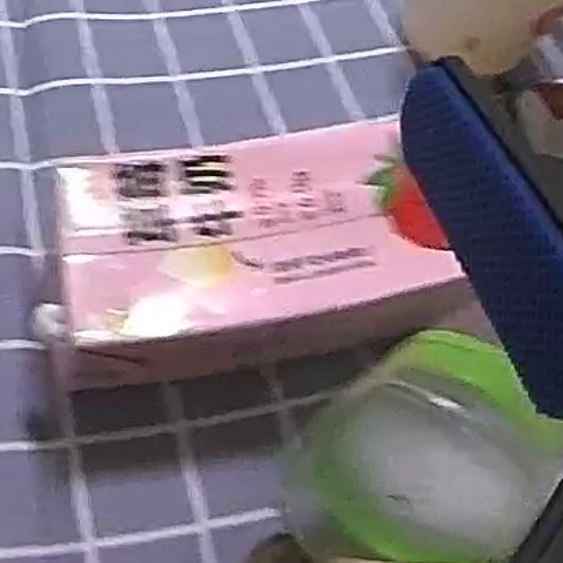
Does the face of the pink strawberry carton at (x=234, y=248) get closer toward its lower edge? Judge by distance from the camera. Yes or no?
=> yes
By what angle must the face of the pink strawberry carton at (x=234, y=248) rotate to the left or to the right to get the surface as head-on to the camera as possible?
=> turn it 12° to the left
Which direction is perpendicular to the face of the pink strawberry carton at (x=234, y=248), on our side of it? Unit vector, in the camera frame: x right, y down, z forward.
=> [0.24, -0.38, -0.89]
